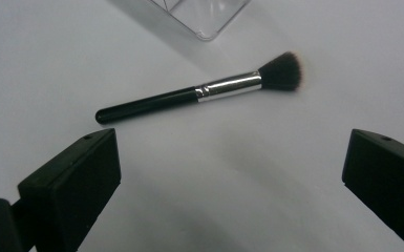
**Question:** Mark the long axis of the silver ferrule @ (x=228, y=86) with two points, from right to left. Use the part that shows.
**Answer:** (x=261, y=78) and (x=196, y=94)

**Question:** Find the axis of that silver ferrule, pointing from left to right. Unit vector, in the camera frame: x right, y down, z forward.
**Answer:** x=0.97, y=-0.23, z=-0.07

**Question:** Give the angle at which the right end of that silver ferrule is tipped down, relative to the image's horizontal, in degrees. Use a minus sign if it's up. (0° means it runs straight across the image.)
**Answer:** -14

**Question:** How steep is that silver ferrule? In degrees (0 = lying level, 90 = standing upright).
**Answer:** 2 deg

